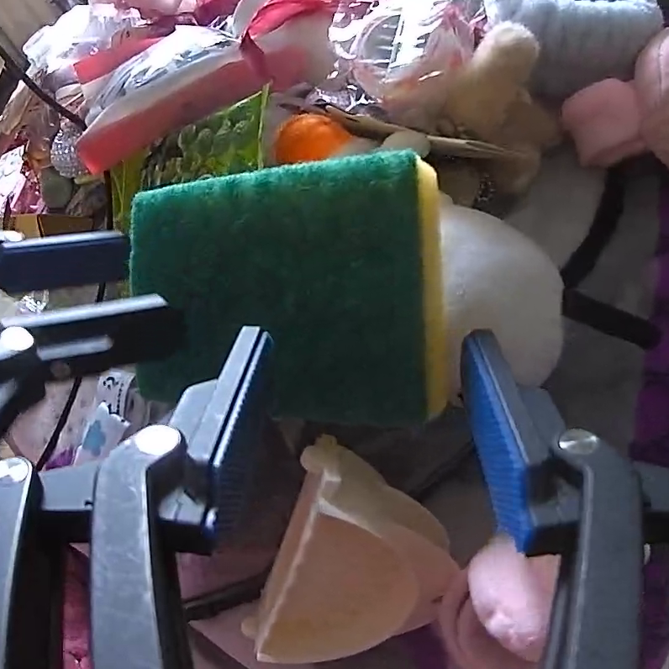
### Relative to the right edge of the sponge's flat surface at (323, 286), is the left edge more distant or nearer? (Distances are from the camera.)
more distant

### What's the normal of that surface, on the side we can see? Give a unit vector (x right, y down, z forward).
x=-0.45, y=0.10, z=-0.89

